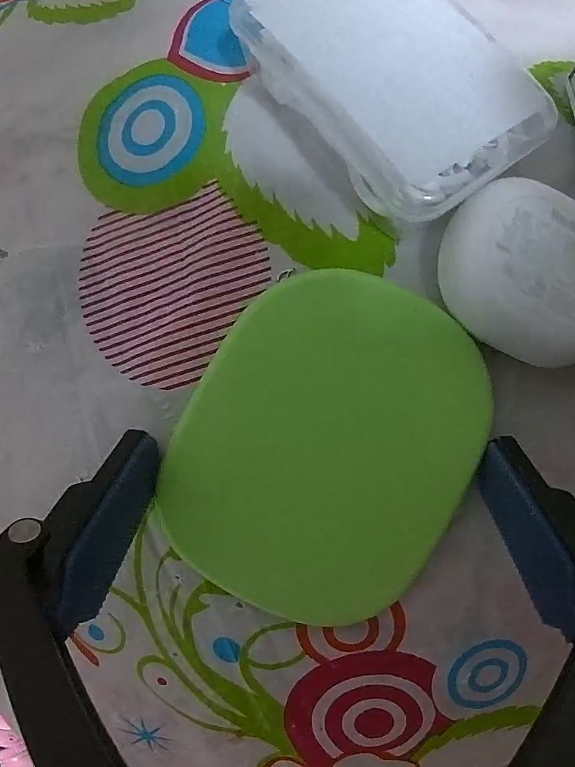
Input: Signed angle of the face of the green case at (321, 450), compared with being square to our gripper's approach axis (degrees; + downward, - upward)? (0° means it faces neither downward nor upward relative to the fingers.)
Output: -28
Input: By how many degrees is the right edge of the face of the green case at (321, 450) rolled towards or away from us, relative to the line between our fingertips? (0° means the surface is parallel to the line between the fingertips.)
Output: Towards by 1°
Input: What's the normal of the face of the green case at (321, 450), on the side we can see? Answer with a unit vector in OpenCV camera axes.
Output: [-0.07, -0.06, -1.00]
